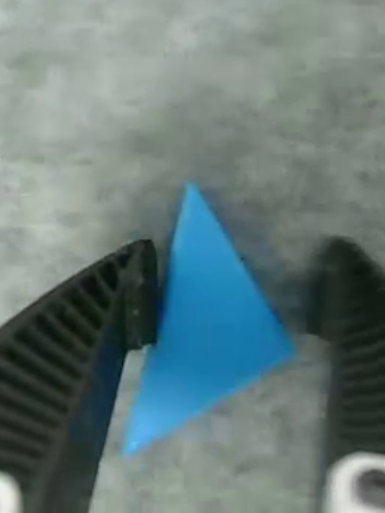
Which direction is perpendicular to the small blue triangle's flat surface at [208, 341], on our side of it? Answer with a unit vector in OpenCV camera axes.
[-0.10, 0.10, -0.99]
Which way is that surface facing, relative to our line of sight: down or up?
down
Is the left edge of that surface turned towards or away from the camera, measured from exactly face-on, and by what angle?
5° away
